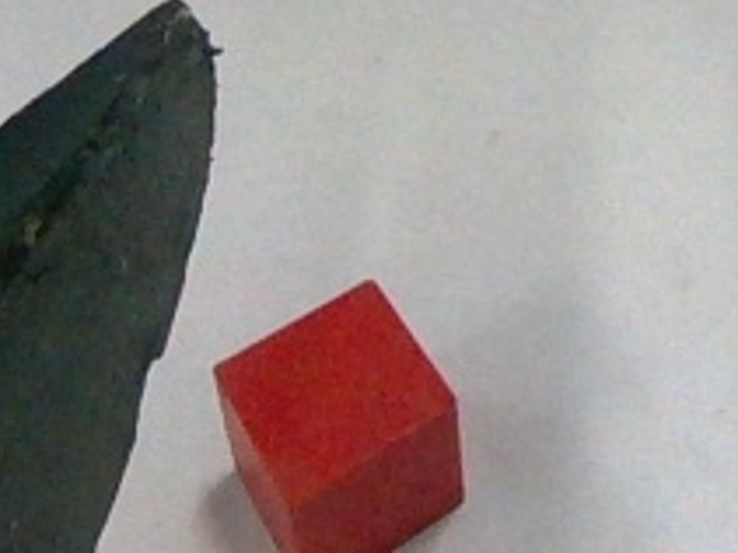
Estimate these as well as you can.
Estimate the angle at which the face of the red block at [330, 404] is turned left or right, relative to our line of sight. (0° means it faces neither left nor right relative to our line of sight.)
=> Left by 5°
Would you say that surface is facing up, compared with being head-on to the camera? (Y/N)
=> Y
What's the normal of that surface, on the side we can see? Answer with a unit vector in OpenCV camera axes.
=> x=-0.06, y=-0.62, z=-0.78
